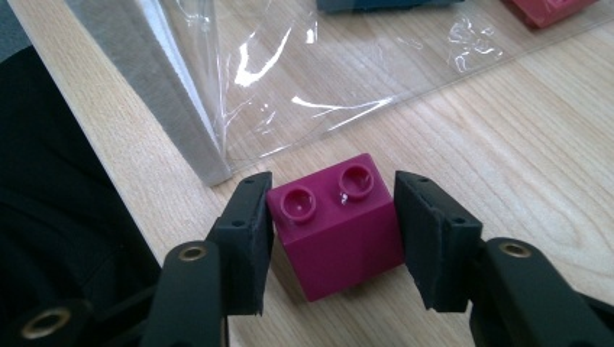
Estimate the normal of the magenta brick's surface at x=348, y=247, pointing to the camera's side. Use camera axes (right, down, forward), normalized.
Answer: [0.22, 0.25, -0.94]
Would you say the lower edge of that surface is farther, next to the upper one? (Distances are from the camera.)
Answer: Yes.
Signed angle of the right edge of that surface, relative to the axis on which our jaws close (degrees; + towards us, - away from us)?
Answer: -12
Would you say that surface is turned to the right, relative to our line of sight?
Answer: Yes.
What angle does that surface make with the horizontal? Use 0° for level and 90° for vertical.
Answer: 37°.
